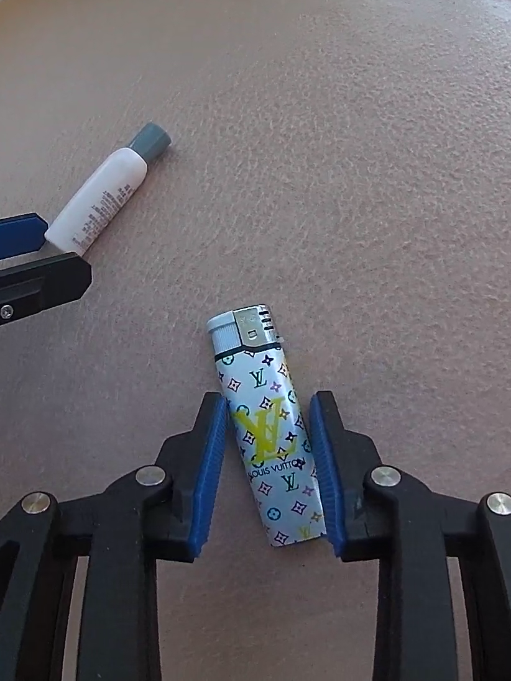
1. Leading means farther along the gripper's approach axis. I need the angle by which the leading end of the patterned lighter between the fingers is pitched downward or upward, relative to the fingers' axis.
57 degrees upward.
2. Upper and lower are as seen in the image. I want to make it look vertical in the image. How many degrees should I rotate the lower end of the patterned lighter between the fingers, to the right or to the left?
Turn it 14 degrees to the left.
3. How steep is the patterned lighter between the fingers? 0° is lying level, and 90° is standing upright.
1 degree.
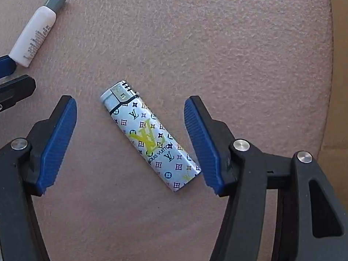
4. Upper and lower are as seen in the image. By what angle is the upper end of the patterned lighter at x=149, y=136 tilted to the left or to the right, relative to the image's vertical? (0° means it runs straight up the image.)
38 degrees to the left.
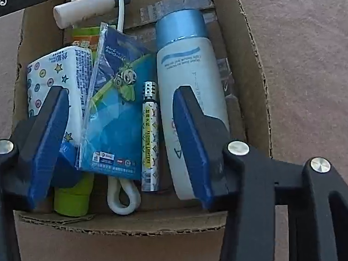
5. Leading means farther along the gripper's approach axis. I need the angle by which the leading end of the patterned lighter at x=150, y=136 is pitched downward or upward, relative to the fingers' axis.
46 degrees upward.
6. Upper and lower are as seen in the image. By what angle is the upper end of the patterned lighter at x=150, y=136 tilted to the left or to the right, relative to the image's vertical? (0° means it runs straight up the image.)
0 degrees.
